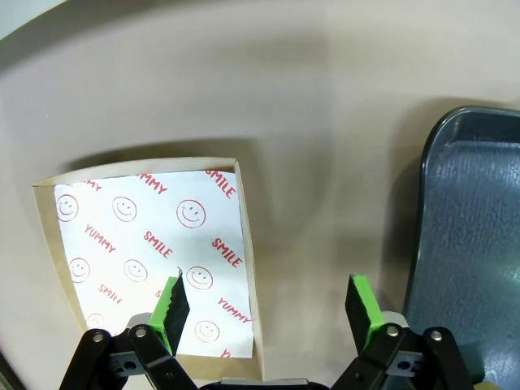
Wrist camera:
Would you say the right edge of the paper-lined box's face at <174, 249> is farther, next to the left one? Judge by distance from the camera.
no
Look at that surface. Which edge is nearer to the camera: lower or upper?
upper
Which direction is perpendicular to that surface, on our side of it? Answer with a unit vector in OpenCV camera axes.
x=-0.09, y=0.27, z=-0.96
